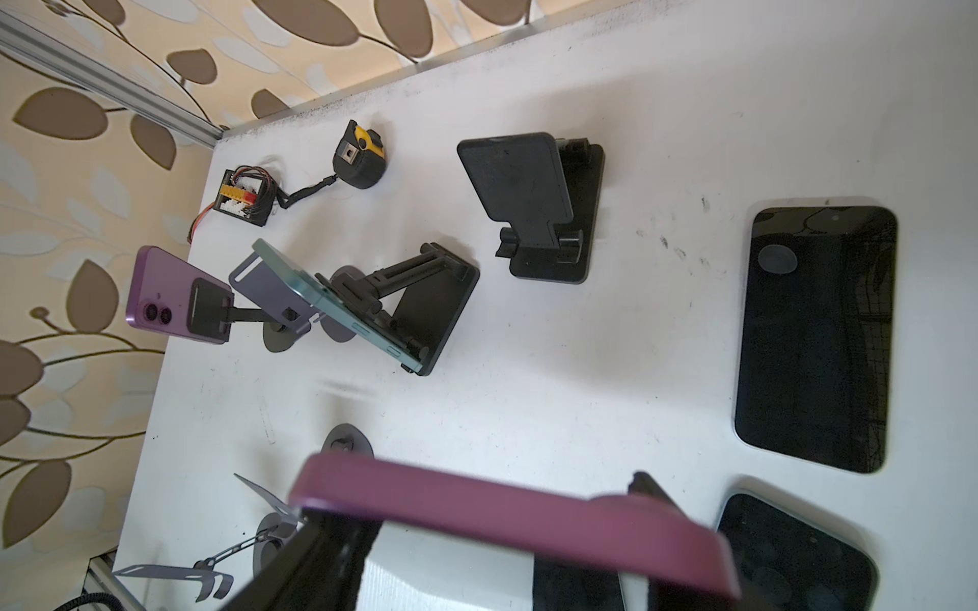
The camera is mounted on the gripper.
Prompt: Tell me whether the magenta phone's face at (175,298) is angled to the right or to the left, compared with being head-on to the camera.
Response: right

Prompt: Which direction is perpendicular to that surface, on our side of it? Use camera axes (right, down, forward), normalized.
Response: [0.99, -0.02, 0.17]

